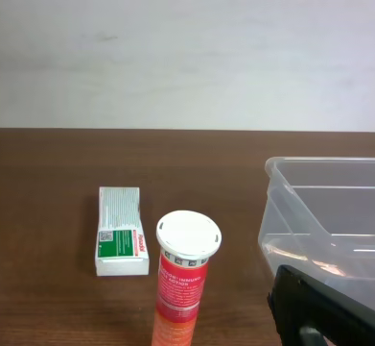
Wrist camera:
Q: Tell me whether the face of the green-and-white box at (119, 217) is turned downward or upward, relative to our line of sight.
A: Upward.
